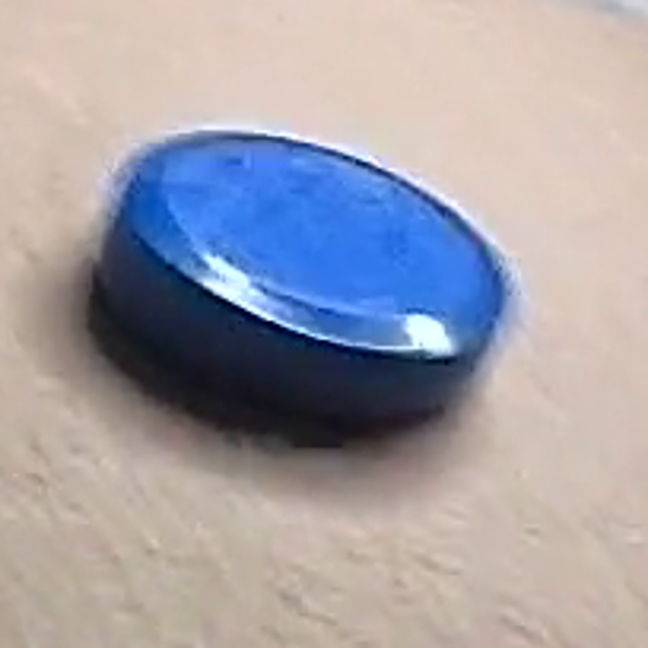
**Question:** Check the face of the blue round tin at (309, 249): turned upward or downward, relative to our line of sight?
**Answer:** upward

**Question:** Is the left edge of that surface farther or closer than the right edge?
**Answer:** closer

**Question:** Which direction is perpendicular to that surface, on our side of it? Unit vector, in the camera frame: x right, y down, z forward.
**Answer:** x=0.34, y=-0.76, z=-0.55

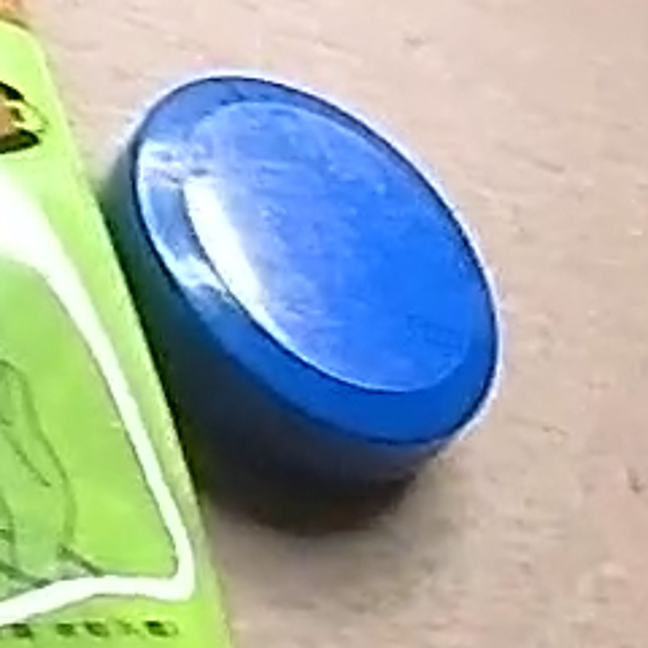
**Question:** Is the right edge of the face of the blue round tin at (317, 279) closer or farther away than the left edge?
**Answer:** farther away

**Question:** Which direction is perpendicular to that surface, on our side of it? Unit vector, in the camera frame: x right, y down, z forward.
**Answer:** x=0.52, y=-0.53, z=-0.67

